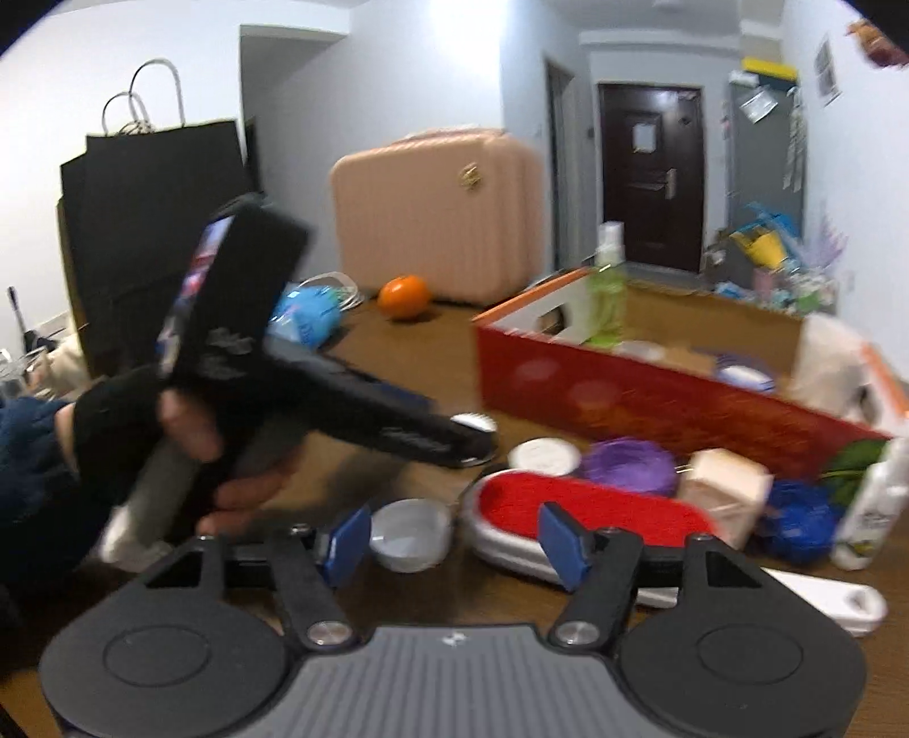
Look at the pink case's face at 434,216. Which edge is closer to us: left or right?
Right
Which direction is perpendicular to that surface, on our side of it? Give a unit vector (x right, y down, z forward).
[-0.51, 0.39, -0.77]
